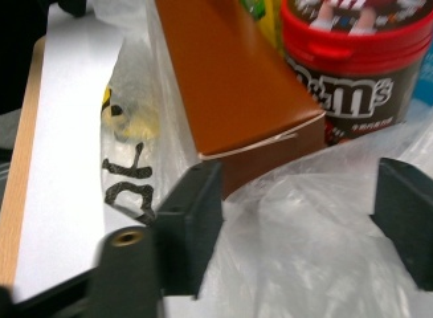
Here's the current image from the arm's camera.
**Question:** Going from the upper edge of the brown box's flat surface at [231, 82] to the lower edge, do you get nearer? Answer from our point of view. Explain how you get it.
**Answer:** Normal (right, down, forward): (-0.24, -0.61, -0.75)
Result: Yes

